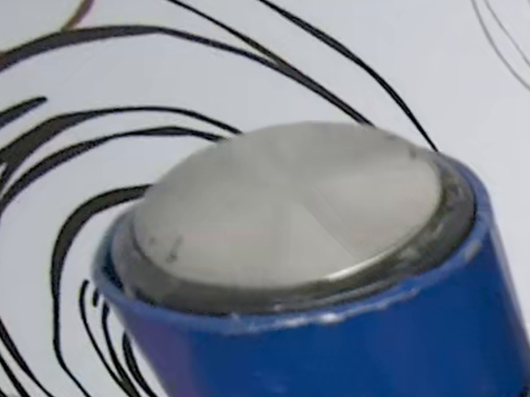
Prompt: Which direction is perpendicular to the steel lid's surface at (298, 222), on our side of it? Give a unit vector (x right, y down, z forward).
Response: x=-0.32, y=-0.86, z=-0.39

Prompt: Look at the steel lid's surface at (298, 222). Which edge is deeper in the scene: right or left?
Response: Left

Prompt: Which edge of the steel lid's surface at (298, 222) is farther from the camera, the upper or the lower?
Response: Upper

